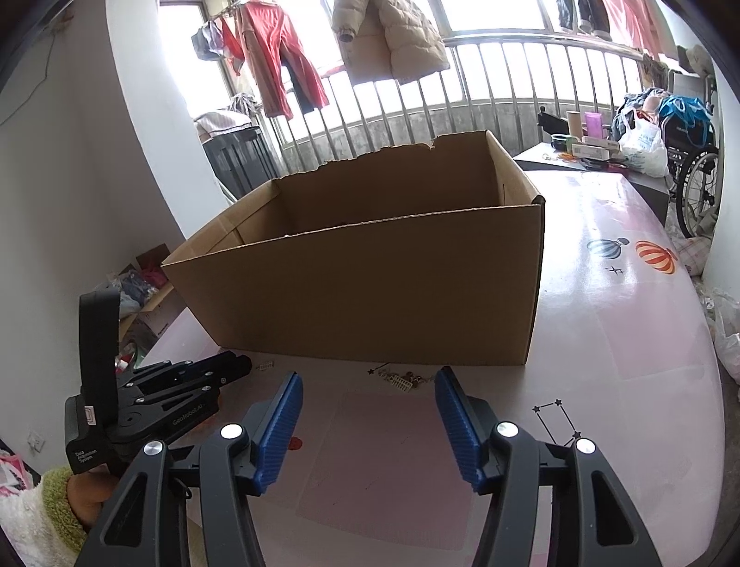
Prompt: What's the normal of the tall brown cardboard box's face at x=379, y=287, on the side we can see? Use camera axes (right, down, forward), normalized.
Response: [-0.26, 0.65, -0.71]

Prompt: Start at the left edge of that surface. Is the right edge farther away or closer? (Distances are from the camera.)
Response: Closer

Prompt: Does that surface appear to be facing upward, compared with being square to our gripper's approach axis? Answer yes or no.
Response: No

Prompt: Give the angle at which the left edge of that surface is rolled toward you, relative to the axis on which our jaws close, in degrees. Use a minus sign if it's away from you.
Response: -16

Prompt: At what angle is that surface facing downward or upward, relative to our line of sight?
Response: 43° downward

